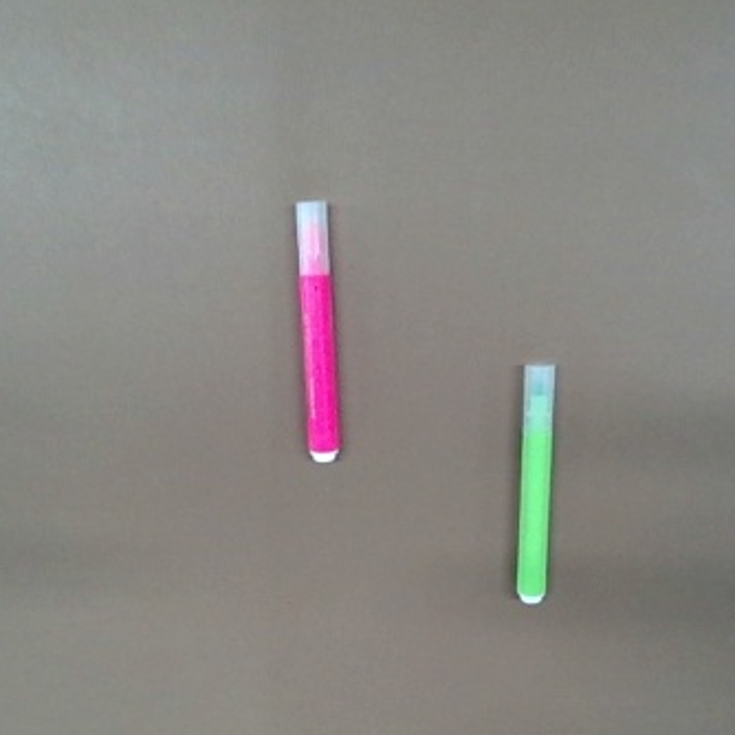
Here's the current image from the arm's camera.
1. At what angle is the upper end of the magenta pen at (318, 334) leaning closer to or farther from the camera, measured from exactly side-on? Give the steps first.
Ends: upper (311, 201); lower (324, 461)
Axis, lower to upper (right, down, forward): (-0.04, -0.99, -0.12)
Result: 5° closer to the camera
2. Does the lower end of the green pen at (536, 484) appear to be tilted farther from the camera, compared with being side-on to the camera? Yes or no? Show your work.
Ends: lower (530, 604); upper (541, 364)
Axis, upper to lower (right, down, forward): (0.02, 0.99, 0.17)
Result: yes
